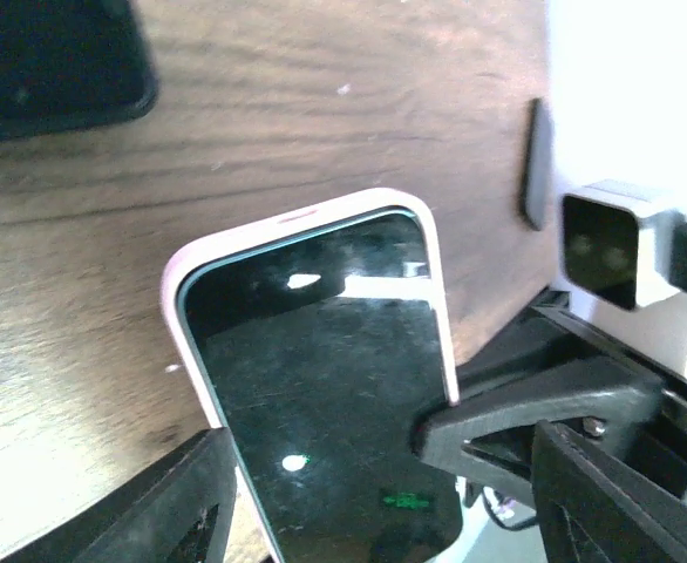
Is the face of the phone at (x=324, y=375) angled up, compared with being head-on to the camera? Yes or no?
no

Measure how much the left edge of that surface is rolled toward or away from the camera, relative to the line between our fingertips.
25° toward the camera

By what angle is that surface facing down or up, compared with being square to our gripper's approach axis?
3° up

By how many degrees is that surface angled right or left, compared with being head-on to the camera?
21° right

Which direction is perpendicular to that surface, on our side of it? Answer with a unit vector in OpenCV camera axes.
[0.35, 0.32, -0.88]

